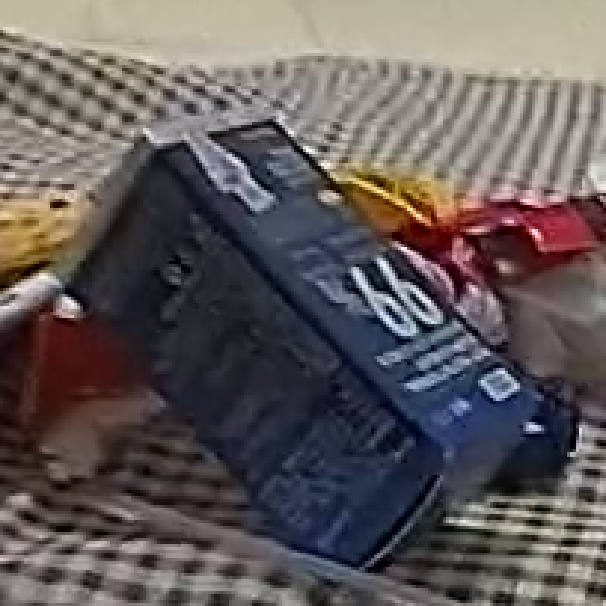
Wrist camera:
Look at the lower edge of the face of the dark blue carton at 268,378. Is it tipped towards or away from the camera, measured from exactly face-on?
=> Away from the camera.
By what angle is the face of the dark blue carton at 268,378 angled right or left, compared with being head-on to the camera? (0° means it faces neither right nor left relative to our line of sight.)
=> Left by 33 degrees.
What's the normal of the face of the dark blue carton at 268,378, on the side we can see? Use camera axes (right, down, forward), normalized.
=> [-0.52, 0.19, -0.83]
